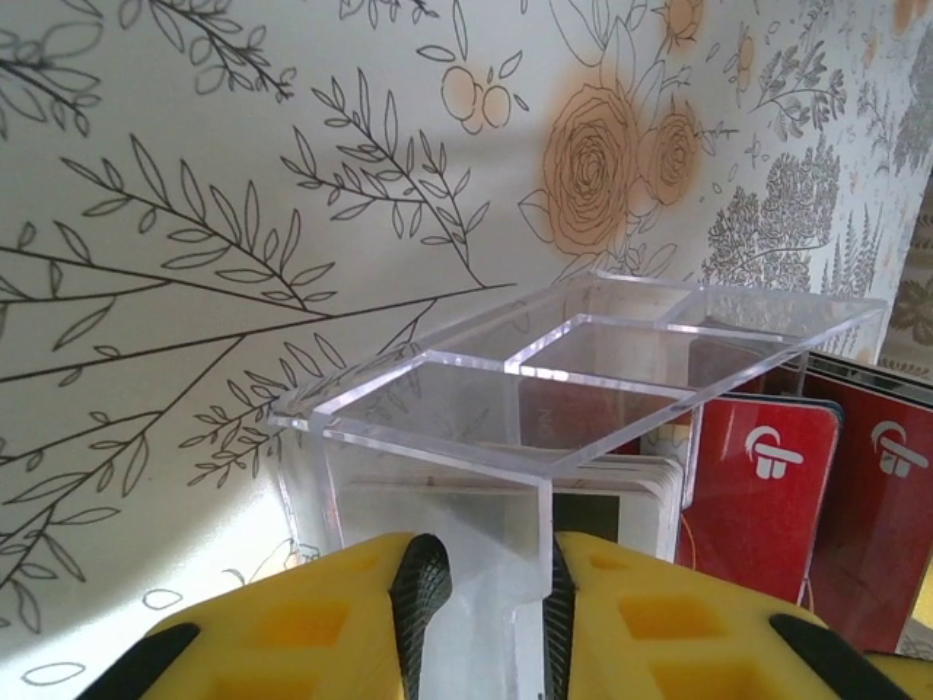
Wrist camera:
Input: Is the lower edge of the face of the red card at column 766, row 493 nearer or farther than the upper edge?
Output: farther
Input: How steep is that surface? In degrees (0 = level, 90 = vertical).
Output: 66°
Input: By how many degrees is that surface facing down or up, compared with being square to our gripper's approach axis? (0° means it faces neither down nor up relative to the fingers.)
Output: up by 9°
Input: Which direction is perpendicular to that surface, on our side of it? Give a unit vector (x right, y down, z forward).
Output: [-0.38, 0.27, -0.88]
